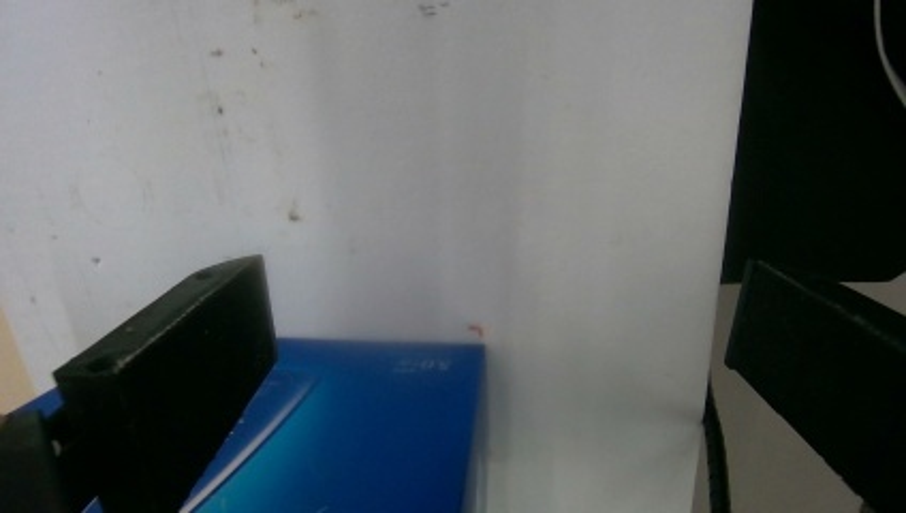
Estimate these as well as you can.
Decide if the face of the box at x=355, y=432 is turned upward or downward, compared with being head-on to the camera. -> Upward
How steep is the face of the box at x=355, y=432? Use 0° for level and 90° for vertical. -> 89°
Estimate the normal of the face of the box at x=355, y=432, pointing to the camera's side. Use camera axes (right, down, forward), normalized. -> x=-0.04, y=-0.95, z=-0.31
